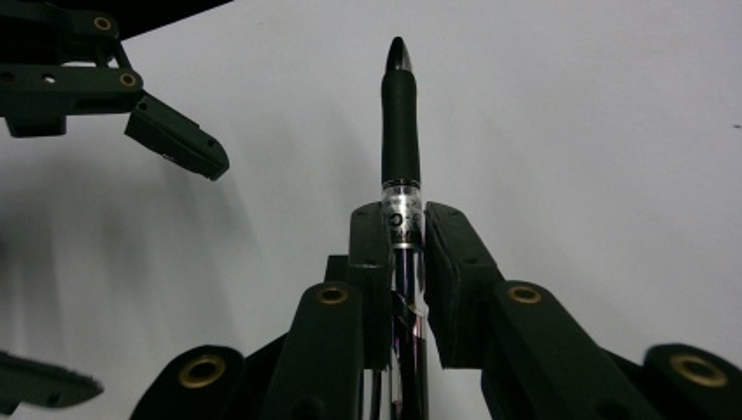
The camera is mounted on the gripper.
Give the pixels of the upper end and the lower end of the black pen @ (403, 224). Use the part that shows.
(395, 37) and (412, 419)
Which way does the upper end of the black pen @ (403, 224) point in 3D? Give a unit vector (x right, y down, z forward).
[-0.01, -0.94, 0.35]
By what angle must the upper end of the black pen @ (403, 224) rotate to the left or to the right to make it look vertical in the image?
Turn it to the right by 3 degrees.
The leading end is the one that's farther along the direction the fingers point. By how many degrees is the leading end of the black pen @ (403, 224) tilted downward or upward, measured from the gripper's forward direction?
Upward by 52 degrees.
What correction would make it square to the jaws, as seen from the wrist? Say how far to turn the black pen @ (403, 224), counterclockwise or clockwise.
Turn it clockwise by 1 degree.
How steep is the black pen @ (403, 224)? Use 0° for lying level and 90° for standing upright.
7 degrees.
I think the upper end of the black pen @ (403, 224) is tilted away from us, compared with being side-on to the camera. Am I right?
Yes.
